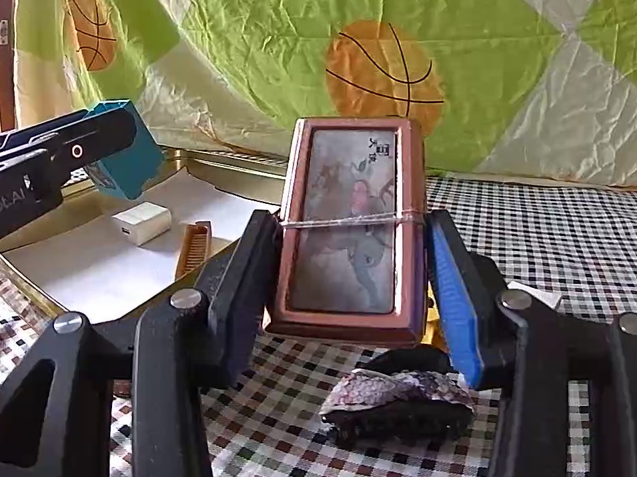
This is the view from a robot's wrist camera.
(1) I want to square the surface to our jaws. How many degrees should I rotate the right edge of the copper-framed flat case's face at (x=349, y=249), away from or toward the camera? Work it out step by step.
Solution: Normal (right, down, forward): (-0.15, -0.39, -0.91)
Line between the fingertips: (1.00, 0.01, -0.07)
Result: turn it 5° away from the camera
